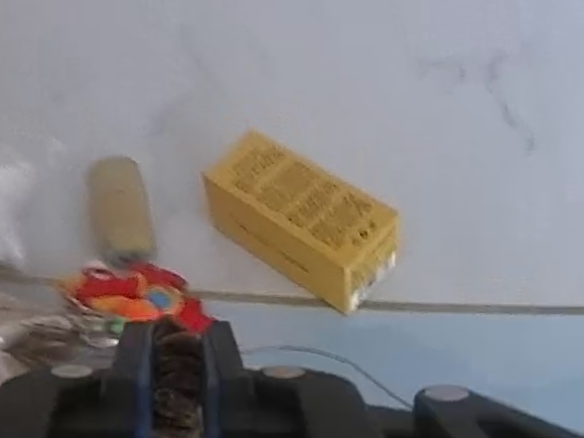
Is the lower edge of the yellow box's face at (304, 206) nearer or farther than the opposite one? nearer
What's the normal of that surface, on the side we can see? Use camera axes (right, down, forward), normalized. (-0.08, -0.60, -0.79)
